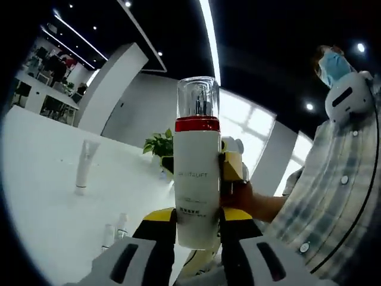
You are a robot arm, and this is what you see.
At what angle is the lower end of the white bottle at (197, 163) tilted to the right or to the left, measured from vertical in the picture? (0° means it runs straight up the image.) 0°
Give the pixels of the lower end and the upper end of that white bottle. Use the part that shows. (197, 249) and (196, 76)
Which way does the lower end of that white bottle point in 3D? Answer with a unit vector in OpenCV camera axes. [0.00, 1.00, -0.06]
